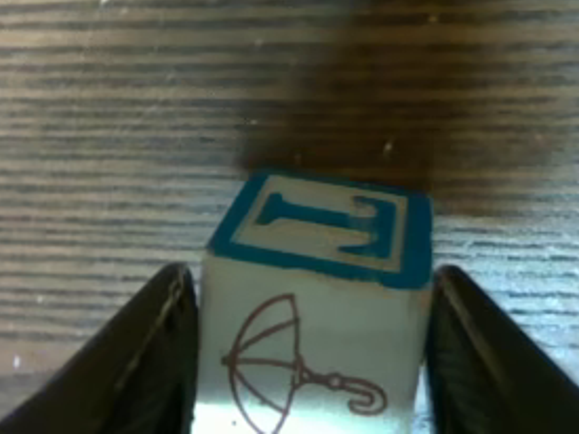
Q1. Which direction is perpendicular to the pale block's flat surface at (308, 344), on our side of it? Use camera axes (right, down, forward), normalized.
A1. x=-0.15, y=0.28, z=-0.95

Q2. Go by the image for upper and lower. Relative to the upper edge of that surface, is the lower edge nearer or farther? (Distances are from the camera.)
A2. farther

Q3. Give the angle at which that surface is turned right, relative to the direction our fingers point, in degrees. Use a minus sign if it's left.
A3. -7

